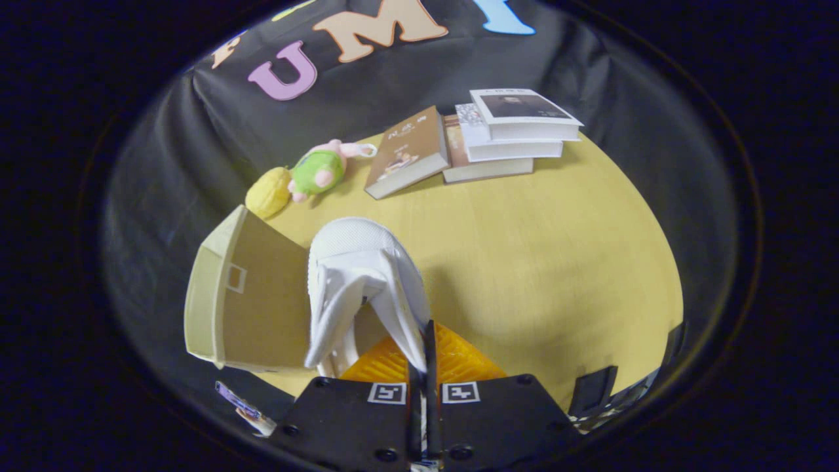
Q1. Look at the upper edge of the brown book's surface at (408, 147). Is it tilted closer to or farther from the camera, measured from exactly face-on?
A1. Farther from the camera

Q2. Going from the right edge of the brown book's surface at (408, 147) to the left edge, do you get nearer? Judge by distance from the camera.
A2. Nope

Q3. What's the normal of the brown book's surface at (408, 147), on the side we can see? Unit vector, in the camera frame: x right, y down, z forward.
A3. (-0.57, -0.46, -0.68)

